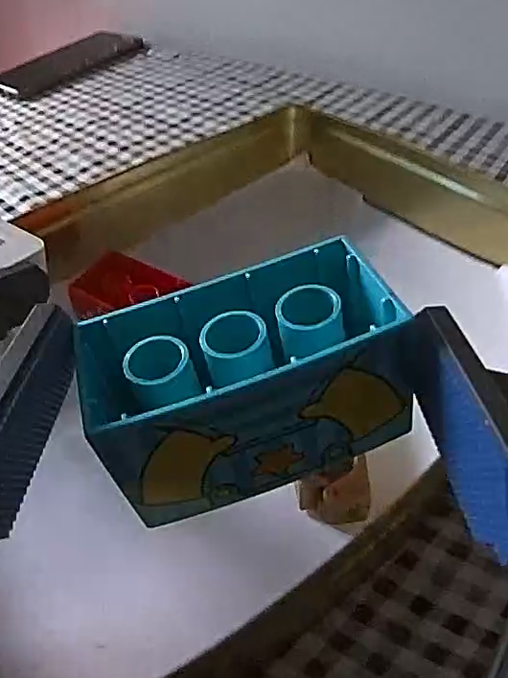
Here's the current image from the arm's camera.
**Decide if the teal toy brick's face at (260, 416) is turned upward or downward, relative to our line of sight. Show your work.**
Normal (right, down, forward): x=0.29, y=0.61, z=-0.73
Result: Down

